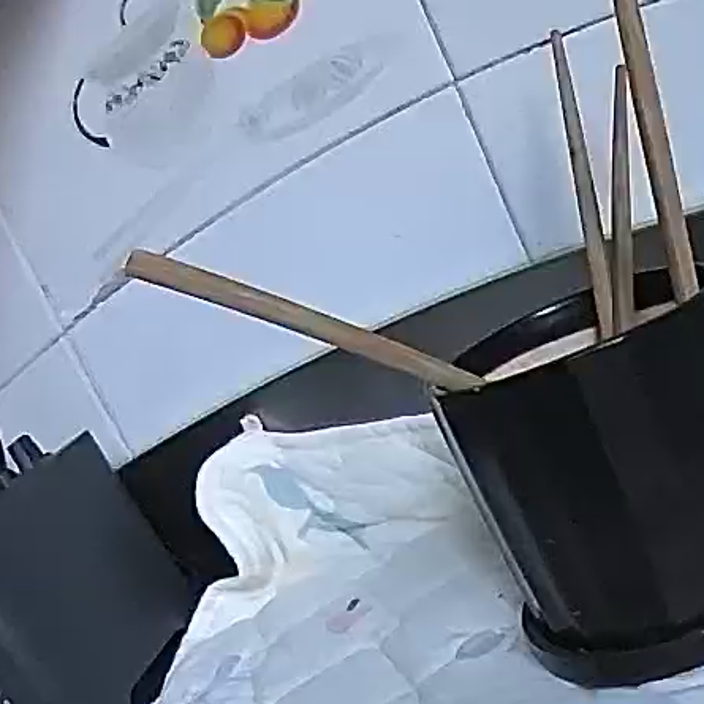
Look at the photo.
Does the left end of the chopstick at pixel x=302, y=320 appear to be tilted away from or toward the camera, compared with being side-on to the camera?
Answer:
toward the camera
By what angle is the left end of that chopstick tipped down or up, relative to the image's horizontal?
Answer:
20° up
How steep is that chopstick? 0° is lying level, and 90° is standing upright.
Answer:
48°
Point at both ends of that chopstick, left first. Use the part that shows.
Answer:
x=123, y=259 and x=481, y=391
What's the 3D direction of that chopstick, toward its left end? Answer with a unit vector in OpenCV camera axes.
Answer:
[-0.82, -0.35, -0.45]
